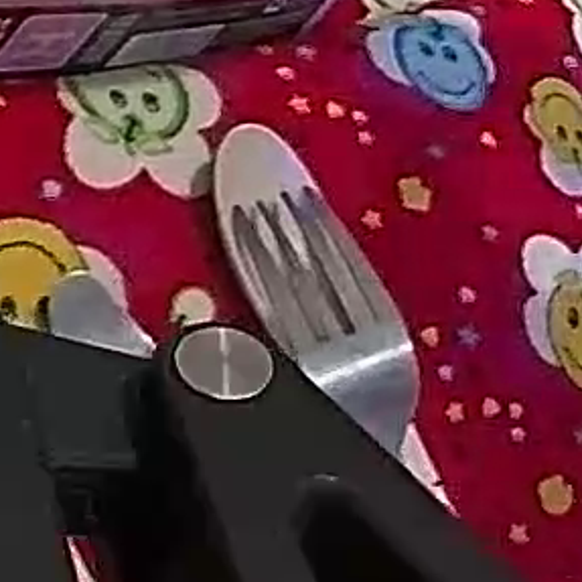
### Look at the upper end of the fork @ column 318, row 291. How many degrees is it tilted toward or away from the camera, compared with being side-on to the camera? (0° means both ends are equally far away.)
16° away.

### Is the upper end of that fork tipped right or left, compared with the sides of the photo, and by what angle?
30° left.

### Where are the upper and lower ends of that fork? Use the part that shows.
column 224, row 134 and column 405, row 448

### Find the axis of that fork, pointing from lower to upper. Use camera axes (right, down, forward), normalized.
[-0.51, -0.82, 0.28]

